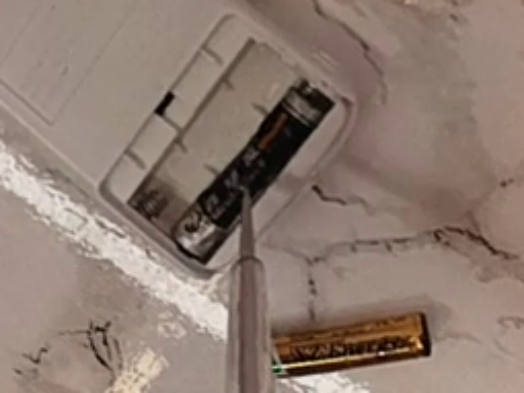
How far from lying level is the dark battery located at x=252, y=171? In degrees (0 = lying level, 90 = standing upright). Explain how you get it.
Ends: upper x=321, y=90; lower x=182, y=251
Axis, lower to upper (right, down, forward): x=0.64, y=-0.73, z=-0.23
Up: x=-0.15, y=0.22, z=-0.97
Result: 2°
